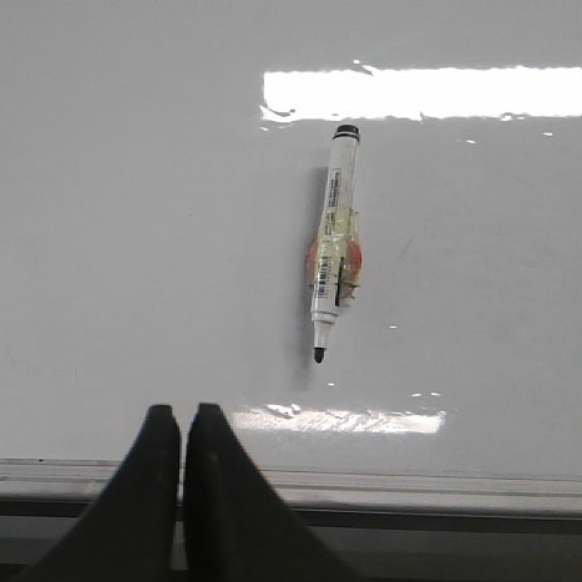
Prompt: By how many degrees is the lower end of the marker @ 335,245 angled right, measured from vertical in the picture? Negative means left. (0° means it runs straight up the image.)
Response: -6

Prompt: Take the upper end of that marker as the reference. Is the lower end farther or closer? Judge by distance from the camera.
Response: Closer

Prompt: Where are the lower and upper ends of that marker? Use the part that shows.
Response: 323,362 and 347,125

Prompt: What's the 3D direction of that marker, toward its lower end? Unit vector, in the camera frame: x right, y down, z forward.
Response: x=-0.11, y=0.97, z=-0.21

